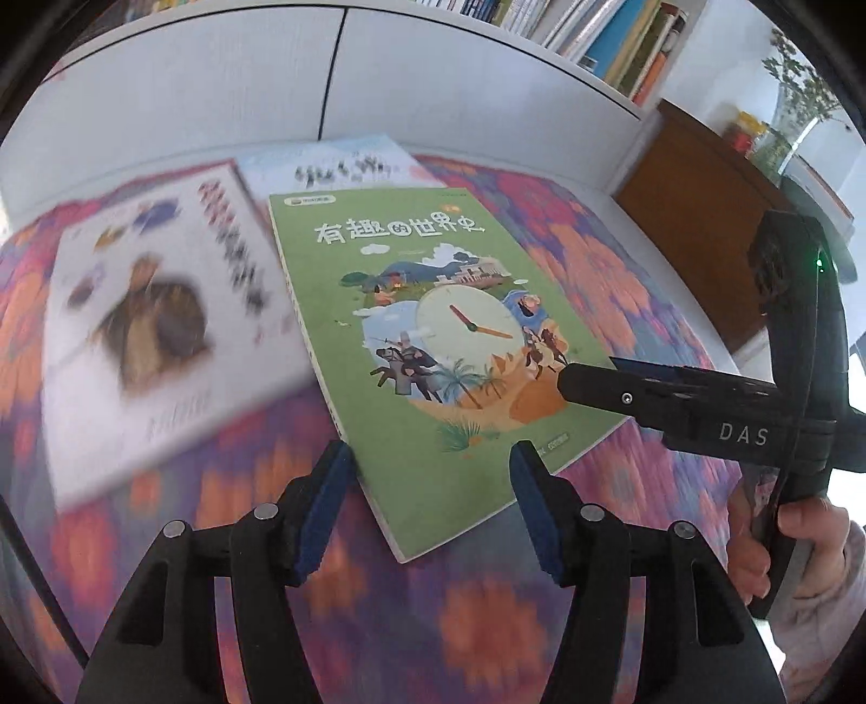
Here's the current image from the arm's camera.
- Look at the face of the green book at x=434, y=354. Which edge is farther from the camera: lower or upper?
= Upper
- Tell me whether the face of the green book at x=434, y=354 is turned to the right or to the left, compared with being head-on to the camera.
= Right
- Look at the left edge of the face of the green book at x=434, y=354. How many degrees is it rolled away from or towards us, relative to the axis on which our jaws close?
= Towards by 14 deg
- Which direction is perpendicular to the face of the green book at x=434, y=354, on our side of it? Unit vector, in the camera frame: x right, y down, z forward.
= x=0.26, y=-0.54, z=-0.80
